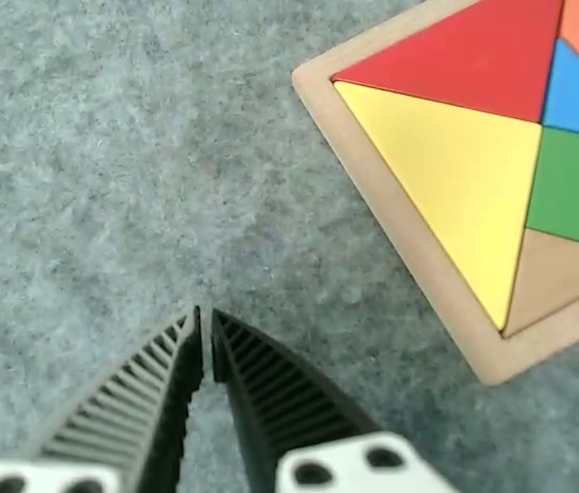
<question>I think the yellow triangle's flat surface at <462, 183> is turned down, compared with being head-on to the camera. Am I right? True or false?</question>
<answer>false</answer>
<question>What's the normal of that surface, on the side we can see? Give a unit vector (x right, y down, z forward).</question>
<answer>[-0.01, -0.20, -0.98]</answer>
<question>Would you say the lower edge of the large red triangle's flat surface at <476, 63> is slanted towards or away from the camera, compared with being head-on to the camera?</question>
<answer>towards the camera</answer>
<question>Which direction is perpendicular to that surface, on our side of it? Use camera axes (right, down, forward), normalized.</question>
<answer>[0.00, -0.23, -0.97]</answer>
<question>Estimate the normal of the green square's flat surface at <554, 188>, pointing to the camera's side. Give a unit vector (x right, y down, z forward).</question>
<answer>[0.00, -0.21, -0.98]</answer>
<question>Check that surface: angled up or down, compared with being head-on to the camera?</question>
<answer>up</answer>
